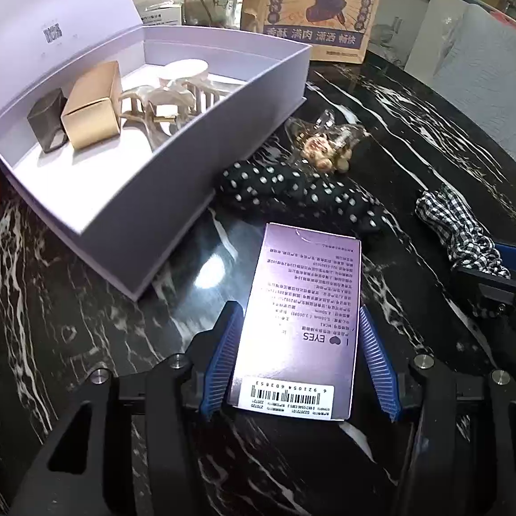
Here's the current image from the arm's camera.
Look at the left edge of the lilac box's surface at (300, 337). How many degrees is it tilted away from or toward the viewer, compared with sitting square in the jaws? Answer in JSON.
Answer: {"direction": "toward", "degrees": 1}
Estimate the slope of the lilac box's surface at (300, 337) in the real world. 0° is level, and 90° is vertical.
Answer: 6 deg
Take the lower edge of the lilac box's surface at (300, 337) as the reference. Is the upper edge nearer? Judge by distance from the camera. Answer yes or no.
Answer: No
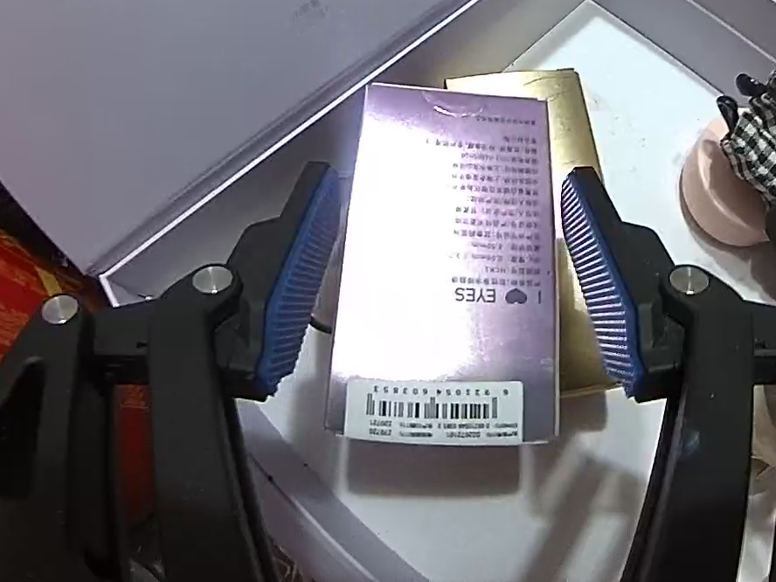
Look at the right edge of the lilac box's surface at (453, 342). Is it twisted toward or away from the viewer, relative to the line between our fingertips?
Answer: Away
